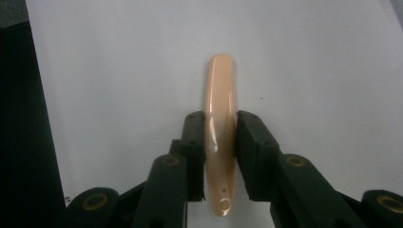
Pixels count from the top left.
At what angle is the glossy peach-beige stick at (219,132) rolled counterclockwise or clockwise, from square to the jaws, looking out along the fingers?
0 degrees

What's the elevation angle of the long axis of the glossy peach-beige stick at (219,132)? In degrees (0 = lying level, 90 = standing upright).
1 degree

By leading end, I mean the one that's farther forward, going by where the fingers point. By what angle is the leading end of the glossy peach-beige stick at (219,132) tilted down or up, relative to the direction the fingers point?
67 degrees up

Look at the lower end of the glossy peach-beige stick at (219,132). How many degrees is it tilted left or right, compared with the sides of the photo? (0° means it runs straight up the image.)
0 degrees

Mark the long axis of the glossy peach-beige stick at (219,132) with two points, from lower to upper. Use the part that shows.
(220,216) and (219,54)

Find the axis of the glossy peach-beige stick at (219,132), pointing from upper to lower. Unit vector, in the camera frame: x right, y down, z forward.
[0.00, 1.00, -0.09]

